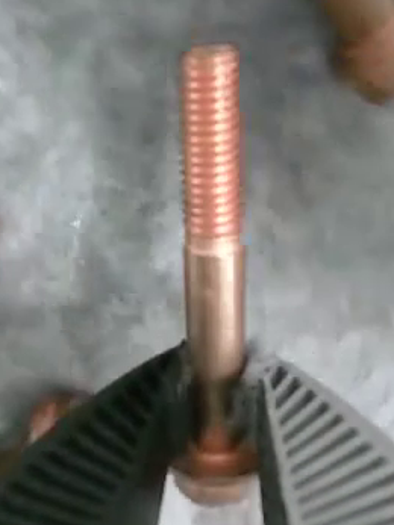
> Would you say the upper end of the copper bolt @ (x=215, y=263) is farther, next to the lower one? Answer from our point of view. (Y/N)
N
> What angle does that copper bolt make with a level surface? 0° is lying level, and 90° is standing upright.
14 degrees
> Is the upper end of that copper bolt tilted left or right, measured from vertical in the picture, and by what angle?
0 degrees
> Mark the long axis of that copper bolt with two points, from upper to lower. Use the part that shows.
(x=215, y=46) and (x=215, y=481)
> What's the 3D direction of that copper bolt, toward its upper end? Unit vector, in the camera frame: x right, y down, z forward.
x=-0.01, y=-0.93, z=-0.36
